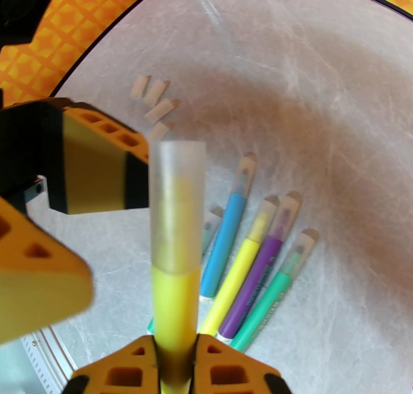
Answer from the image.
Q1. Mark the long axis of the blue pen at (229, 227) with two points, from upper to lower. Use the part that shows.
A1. (251, 152) and (203, 301)

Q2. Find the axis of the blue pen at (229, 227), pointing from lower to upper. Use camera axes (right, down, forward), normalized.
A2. x=0.31, y=-0.91, z=0.27

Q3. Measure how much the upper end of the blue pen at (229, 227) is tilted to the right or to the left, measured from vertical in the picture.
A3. to the right by 18°

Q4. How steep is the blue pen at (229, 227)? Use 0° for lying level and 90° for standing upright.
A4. 6°

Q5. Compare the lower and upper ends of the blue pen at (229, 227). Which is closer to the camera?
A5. the lower end

